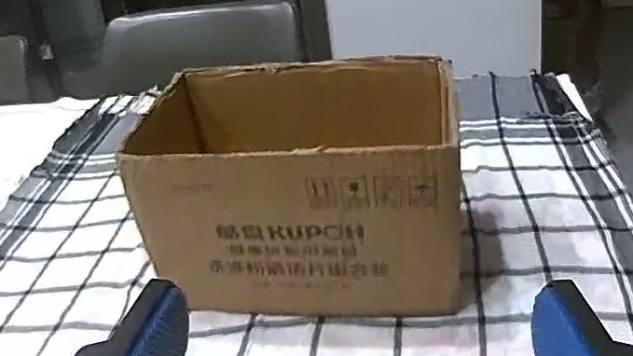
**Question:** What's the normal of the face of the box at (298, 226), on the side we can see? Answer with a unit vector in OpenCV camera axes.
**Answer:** x=-0.16, y=0.57, z=-0.81

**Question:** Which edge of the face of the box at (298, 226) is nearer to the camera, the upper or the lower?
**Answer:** upper

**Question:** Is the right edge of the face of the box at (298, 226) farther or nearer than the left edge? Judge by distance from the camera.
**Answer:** nearer

